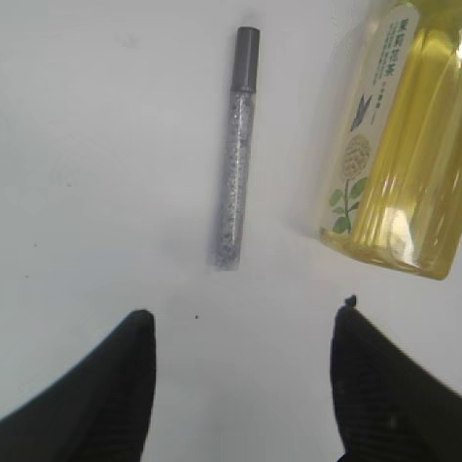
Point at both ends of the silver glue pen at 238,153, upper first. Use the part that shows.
249,27 and 227,270

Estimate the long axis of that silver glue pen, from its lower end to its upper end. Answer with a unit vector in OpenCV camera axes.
[0.09, -0.99, -0.14]

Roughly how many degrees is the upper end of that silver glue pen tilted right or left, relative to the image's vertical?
5 deg right

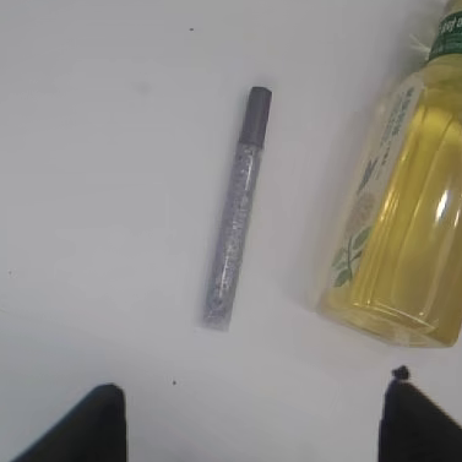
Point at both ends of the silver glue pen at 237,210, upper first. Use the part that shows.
262,87 and 214,328

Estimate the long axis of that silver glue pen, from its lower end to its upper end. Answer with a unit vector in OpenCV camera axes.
[0.19, -0.95, 0.23]

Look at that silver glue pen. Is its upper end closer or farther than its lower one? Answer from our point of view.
Farther

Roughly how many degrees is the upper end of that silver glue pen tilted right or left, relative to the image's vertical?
11 deg right

